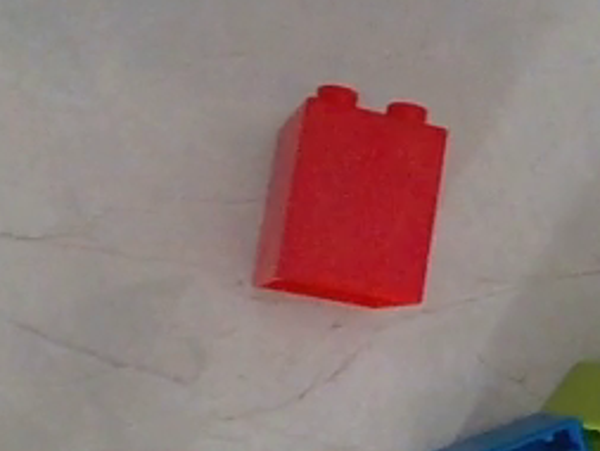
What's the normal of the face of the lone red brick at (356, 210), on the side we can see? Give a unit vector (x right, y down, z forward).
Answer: (0.22, -0.11, -0.97)
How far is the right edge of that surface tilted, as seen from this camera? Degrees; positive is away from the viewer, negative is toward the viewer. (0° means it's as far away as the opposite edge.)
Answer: 16
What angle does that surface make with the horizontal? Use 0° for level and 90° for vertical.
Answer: 1 degree
